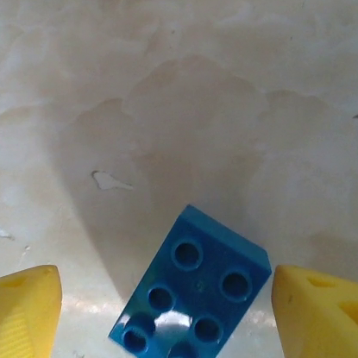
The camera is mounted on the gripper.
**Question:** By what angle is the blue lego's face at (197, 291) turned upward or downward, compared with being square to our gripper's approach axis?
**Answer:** 25° upward

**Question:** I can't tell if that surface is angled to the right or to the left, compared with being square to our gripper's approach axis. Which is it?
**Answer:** to the left

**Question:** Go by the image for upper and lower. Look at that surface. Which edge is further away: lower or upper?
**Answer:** the lower edge

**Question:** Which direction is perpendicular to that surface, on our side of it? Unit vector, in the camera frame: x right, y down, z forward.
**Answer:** (-0.19, 0.08, -0.98)

